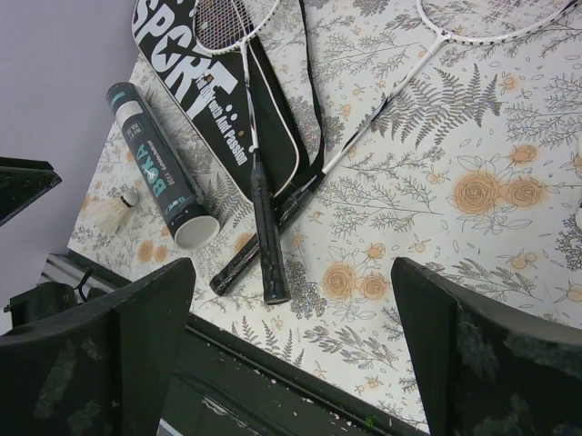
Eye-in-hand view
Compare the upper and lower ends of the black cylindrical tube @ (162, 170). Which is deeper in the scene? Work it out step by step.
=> Ends: lower (202, 247); upper (117, 82)
Axis, upper to lower (right, down, forward): [0.50, 0.68, -0.53]
Result: the upper end
